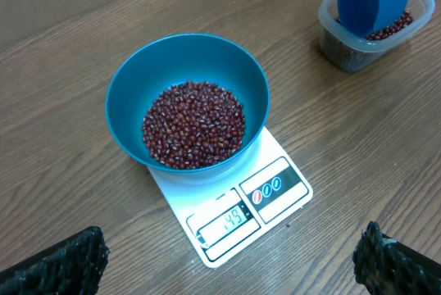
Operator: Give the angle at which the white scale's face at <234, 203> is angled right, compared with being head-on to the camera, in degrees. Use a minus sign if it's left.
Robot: 3
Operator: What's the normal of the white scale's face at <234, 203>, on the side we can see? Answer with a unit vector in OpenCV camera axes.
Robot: x=0.01, y=-0.33, z=-0.94
